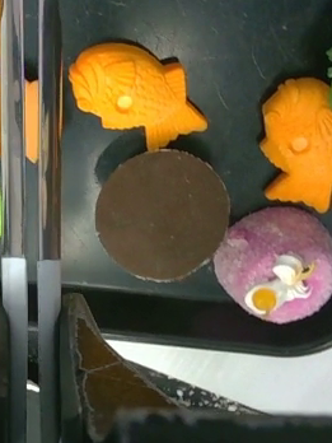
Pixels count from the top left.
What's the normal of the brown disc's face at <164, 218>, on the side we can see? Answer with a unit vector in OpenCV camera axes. (-0.02, -0.10, -0.99)
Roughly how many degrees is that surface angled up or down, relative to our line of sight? 6 degrees up.
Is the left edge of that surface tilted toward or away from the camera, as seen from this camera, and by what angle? 1 degree away.
